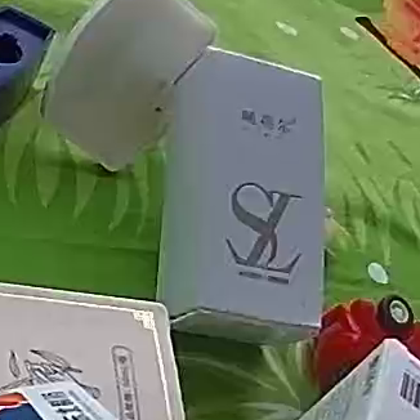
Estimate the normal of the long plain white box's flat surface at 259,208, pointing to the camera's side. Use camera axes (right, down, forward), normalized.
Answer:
[0.39, -0.26, -0.88]
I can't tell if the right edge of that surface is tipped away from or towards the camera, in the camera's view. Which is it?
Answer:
away
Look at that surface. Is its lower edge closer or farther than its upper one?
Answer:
closer
